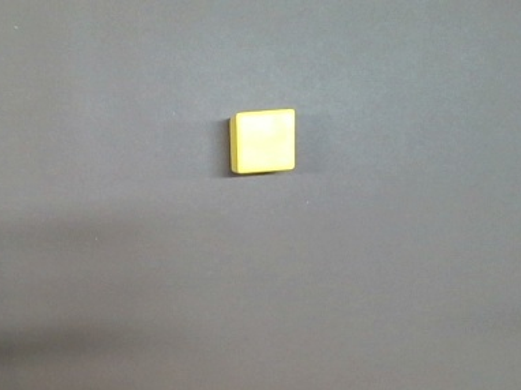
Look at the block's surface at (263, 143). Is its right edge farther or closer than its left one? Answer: farther
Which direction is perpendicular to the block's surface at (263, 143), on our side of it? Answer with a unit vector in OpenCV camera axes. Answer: [0.16, 0.15, -0.98]
